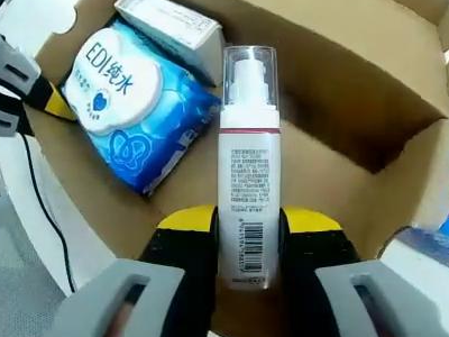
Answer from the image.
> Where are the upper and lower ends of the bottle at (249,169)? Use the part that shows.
(250,46) and (247,290)
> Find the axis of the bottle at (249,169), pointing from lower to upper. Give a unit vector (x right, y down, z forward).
x=0.02, y=-1.00, z=-0.07
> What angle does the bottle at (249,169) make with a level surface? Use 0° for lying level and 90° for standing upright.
10°.
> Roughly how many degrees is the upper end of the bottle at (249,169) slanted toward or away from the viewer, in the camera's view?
5° toward.
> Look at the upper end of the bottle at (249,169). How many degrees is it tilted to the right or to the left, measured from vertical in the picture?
1° right.
